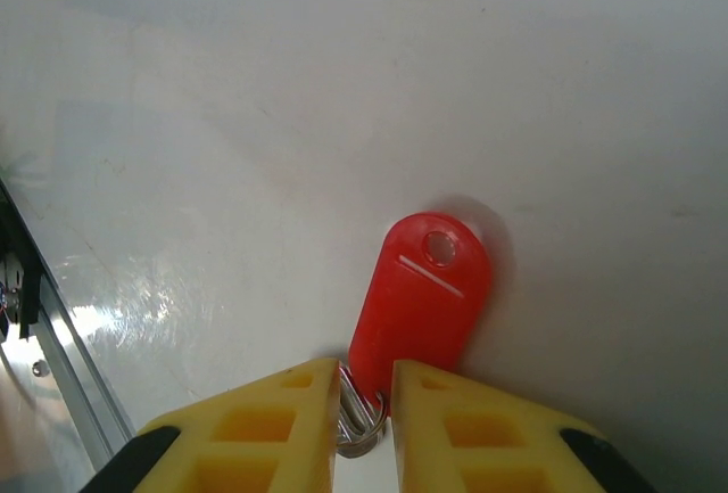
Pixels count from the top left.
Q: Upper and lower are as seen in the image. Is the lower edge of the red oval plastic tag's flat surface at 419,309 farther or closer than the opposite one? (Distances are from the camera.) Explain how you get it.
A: Normal (right, down, forward): x=-0.59, y=0.22, z=-0.78
Result: Farther.
